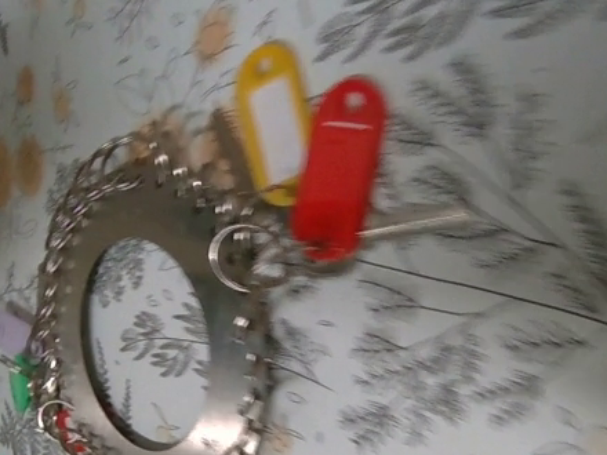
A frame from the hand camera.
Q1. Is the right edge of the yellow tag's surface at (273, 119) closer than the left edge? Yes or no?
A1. yes

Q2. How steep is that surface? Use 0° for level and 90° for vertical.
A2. 4 deg

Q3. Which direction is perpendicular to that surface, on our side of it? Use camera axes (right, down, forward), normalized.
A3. x=-0.56, y=-0.03, z=-0.83

